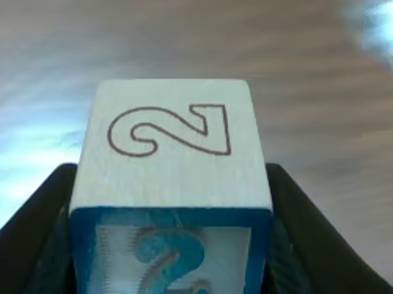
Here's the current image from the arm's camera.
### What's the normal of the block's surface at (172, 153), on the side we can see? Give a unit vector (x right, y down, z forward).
(0.00, -0.72, -0.69)

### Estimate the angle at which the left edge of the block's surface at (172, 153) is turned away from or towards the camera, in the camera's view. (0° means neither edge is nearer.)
2° away from the camera.

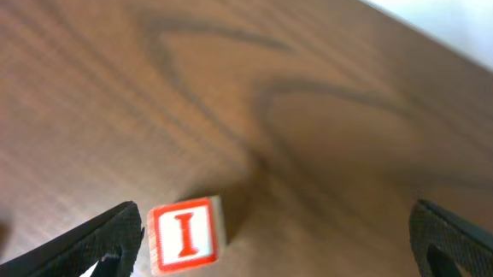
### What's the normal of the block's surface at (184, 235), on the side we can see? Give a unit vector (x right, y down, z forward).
(-0.01, -0.19, -0.98)

